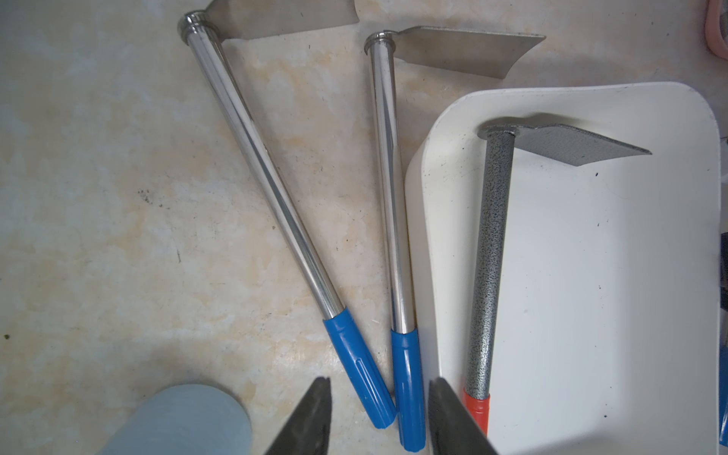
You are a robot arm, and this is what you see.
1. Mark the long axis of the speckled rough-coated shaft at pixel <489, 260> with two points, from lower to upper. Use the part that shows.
<475, 398> and <501, 128>
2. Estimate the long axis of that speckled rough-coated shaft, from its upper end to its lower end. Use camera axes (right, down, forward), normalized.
[-0.05, 0.99, 0.09]
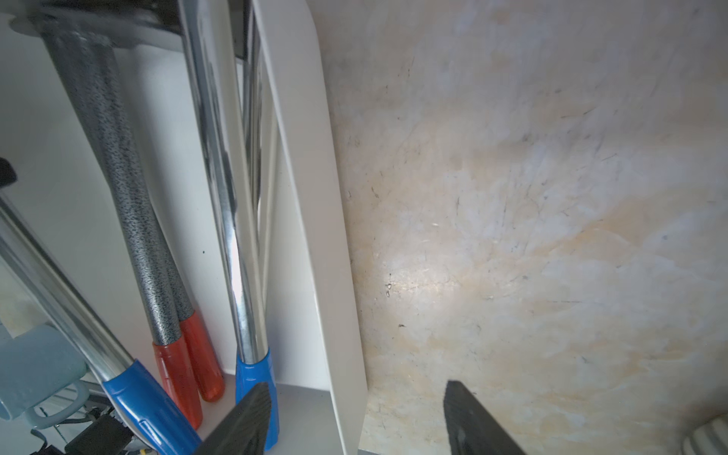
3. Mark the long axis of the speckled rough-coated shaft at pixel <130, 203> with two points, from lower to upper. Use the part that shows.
<174, 341> and <71, 20>
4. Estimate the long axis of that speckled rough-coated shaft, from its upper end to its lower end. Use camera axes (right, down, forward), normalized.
[0.02, 0.95, 0.31]
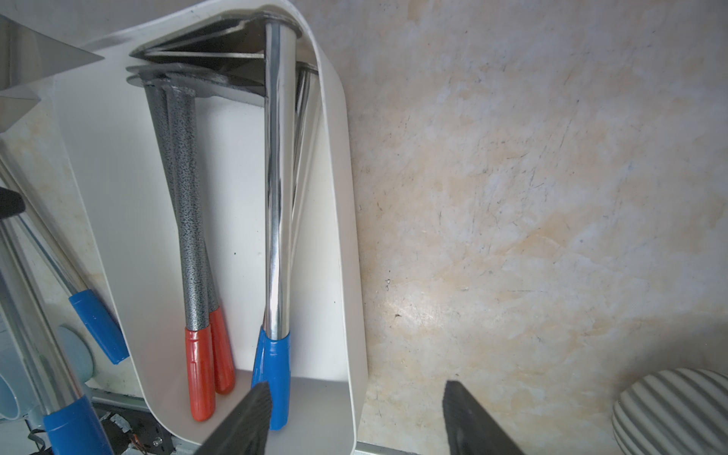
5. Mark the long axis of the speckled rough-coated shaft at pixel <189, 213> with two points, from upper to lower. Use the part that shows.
<177, 86> and <200, 329>
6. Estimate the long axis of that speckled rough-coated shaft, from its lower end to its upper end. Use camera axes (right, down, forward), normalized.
[0.06, -0.98, -0.20]
